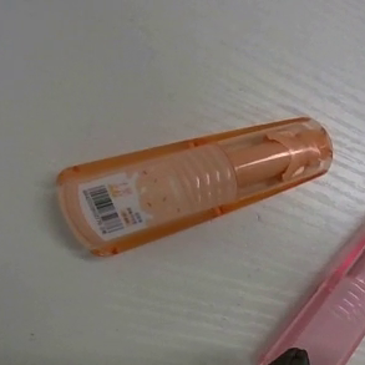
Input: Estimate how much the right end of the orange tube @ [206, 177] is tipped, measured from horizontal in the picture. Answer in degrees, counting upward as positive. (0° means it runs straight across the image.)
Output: 17
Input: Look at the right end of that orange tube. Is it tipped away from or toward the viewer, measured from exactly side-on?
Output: away from the viewer
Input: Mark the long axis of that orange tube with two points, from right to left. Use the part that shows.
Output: [329, 139] and [67, 221]
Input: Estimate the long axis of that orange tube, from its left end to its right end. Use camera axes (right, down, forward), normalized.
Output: (0.93, -0.34, 0.13)
